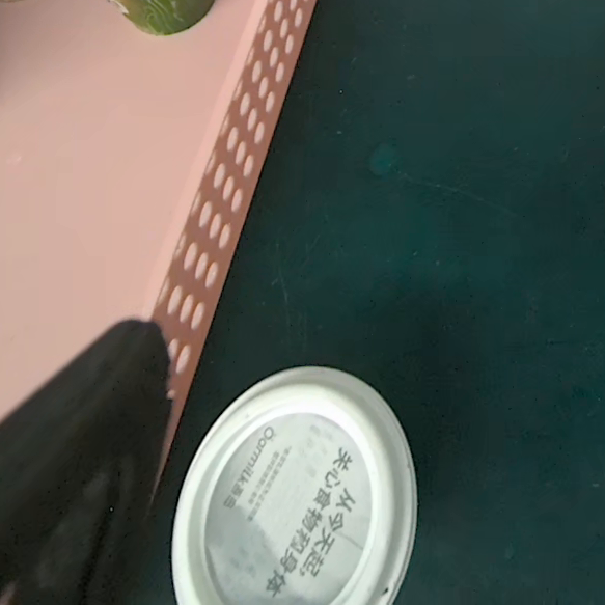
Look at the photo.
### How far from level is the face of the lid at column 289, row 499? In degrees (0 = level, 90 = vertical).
2 deg

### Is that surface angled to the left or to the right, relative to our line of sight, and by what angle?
11 deg to the left

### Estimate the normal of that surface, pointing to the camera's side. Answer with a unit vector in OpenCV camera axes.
(-0.18, -0.19, -0.96)

